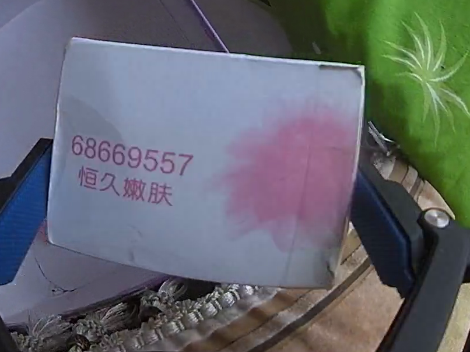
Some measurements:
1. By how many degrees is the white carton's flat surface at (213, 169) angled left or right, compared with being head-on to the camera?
Left by 5 deg.
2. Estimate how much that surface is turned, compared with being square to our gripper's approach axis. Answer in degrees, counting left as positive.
8
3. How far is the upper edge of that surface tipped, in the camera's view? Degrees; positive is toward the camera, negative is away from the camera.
7
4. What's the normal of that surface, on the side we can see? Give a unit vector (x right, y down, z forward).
[-0.02, 0.14, -0.99]
